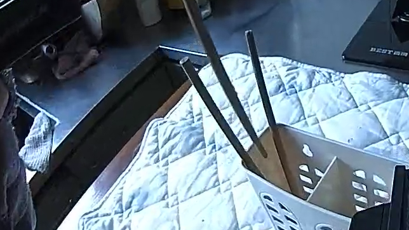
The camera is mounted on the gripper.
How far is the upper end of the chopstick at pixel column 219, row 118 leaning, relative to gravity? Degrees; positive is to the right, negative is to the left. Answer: -9
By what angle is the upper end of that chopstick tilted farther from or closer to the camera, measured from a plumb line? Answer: 7 deg farther
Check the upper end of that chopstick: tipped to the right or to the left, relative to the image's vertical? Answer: Left
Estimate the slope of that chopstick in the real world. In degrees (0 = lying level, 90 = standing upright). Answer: 78 deg
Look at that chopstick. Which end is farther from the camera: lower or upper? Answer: Lower
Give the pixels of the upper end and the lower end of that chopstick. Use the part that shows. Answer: column 183, row 58 and column 259, row 177
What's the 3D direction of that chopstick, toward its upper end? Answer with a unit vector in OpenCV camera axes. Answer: (-0.49, -0.72, -0.48)
